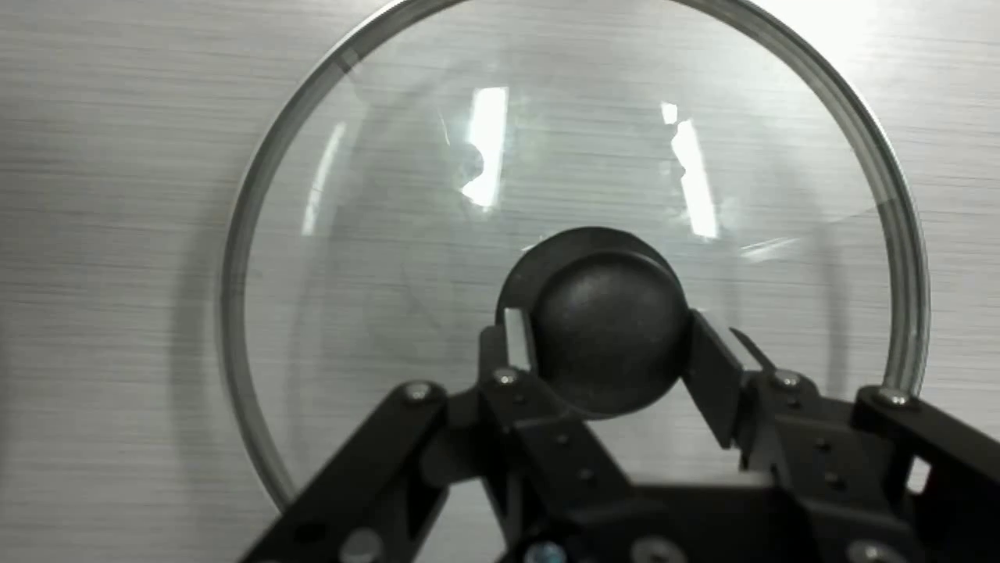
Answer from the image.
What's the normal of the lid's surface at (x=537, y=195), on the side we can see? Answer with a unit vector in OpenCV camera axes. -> x=0.06, y=0.10, z=-0.99
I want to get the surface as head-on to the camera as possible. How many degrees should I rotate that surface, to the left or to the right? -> turn it 7° left
